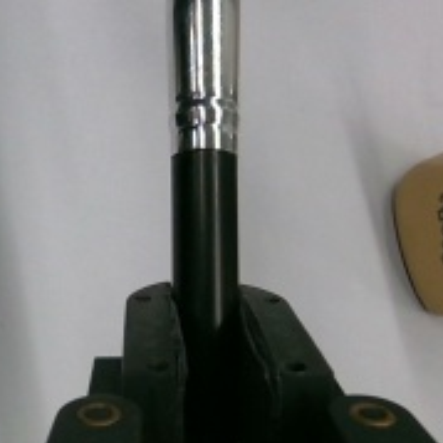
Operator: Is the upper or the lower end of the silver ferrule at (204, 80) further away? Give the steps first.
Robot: Ends: lower (201, 152); upper (208, 1)
Axis, upper to lower (right, down, forward): x=-0.04, y=0.98, z=-0.21
Result: upper
